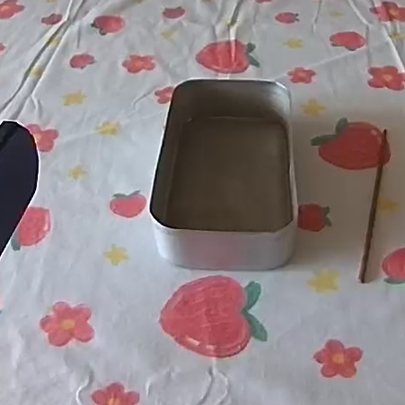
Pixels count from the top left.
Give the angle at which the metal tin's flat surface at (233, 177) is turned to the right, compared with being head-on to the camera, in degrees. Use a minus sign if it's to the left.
0
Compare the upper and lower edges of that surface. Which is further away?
The upper edge.
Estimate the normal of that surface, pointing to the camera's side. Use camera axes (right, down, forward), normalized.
x=-0.03, y=-0.66, z=-0.75
